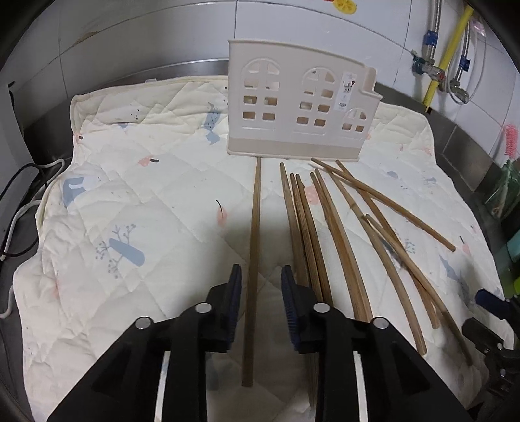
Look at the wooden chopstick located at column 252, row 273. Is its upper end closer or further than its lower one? further
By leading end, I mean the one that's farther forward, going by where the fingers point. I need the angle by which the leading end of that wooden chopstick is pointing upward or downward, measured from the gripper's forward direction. 37° up
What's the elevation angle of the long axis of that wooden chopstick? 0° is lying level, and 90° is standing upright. 0°
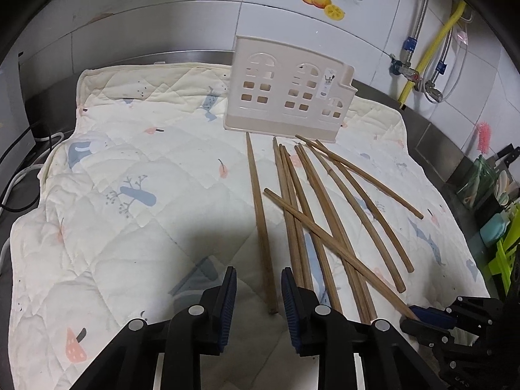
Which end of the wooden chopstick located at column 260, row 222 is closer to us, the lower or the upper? lower
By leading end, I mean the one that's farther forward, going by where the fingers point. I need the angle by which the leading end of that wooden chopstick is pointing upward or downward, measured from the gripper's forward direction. 39° up
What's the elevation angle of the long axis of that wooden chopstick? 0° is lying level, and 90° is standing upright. 0°
